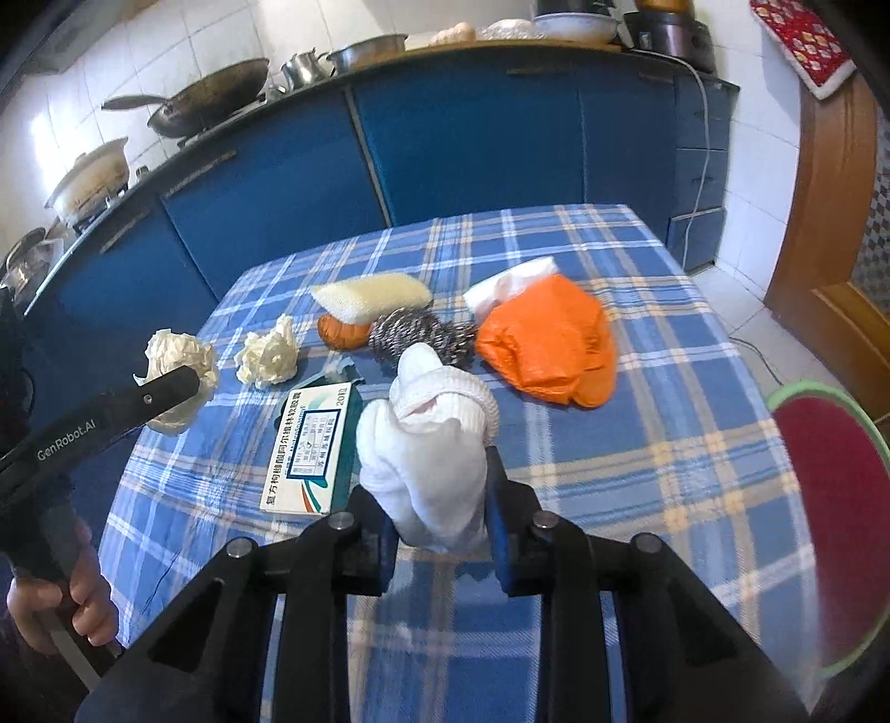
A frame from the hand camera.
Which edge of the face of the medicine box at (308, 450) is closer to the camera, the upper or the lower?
Lower
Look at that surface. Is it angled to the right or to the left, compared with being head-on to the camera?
Left
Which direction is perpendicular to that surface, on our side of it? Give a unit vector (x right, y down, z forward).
(-0.20, -0.66, -0.72)
